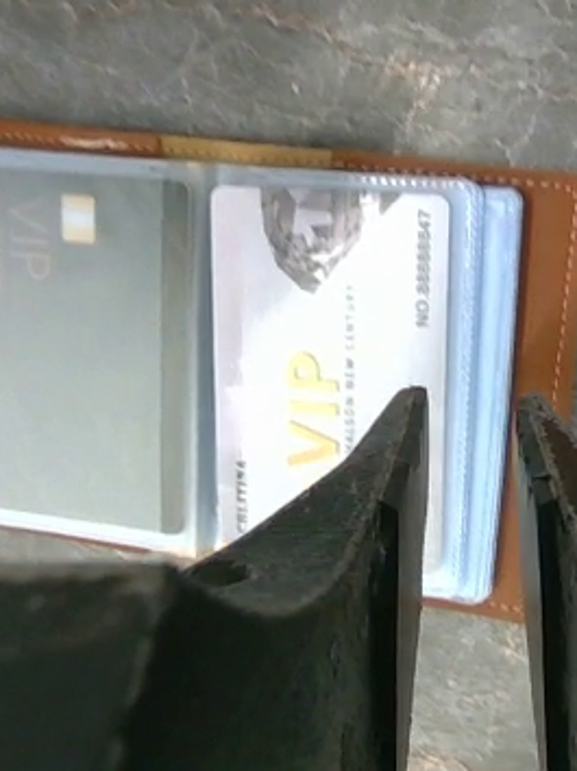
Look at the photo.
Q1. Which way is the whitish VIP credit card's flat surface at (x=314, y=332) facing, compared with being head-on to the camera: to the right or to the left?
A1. To the left.

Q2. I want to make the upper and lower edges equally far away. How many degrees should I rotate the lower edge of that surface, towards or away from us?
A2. Turn it 12 degrees towards us.

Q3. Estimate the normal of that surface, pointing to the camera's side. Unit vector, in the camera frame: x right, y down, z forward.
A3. [-0.38, 0.25, -0.89]

